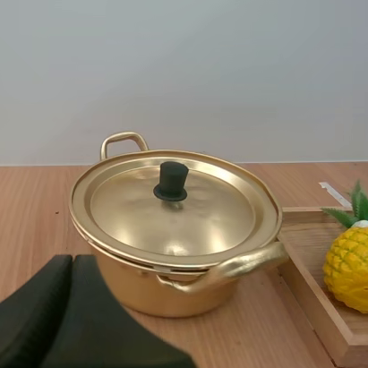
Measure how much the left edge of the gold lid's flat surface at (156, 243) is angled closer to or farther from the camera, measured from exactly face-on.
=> Closer by 5 degrees.
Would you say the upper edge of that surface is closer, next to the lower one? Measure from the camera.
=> Nope.
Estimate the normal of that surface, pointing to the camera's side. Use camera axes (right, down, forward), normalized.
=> (0.08, -0.86, -0.50)
